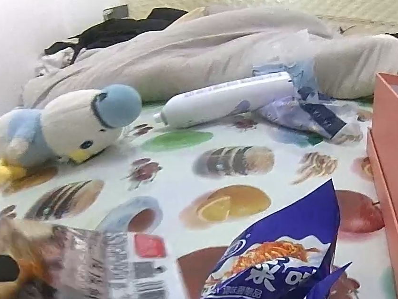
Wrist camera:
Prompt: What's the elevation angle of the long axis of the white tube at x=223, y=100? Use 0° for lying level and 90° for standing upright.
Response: 12 degrees

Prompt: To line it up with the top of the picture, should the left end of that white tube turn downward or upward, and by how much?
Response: Turn it 16 degrees upward

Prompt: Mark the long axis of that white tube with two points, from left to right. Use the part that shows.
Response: x=155, y=122 and x=293, y=83

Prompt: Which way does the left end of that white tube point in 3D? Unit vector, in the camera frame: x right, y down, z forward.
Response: [-0.95, 0.30, 0.05]

